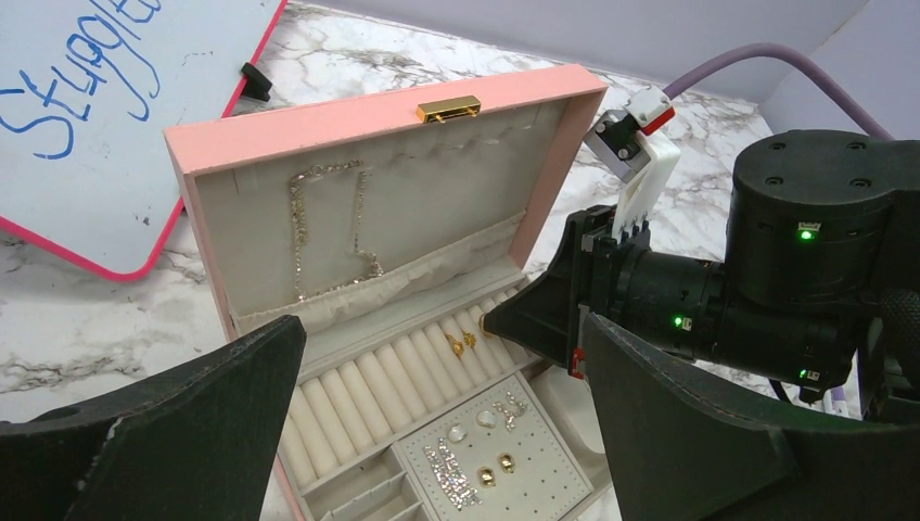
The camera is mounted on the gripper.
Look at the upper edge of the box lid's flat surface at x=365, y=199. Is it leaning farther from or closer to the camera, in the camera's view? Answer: closer
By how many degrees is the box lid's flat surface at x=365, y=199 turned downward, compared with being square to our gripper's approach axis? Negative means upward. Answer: 8
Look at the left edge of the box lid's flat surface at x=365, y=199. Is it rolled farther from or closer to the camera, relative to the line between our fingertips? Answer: closer
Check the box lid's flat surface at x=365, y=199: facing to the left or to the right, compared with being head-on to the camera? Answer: right
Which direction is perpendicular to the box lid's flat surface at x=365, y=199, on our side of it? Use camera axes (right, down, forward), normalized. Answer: [0.55, 0.70, -0.45]
